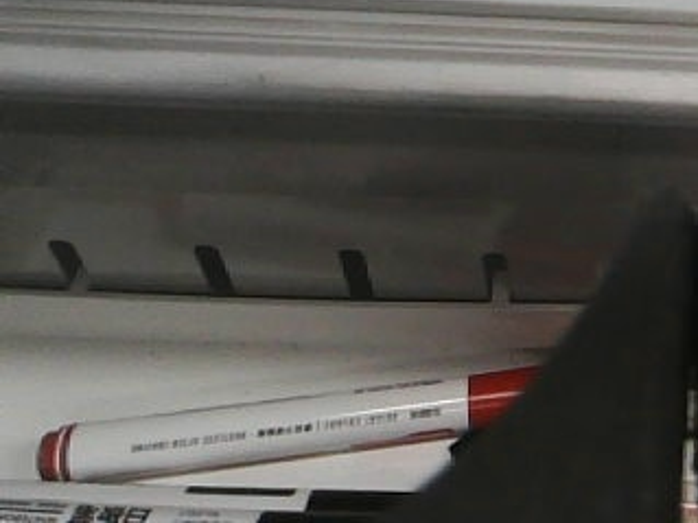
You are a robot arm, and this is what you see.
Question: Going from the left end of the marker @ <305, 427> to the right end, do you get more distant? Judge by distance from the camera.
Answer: No.

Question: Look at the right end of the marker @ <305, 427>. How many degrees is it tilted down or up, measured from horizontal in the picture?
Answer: Up by 8 degrees.

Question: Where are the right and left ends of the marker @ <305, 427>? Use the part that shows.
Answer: <538, 393> and <36, 462>

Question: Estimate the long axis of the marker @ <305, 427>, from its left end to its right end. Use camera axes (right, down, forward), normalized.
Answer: [0.99, -0.07, -0.12]

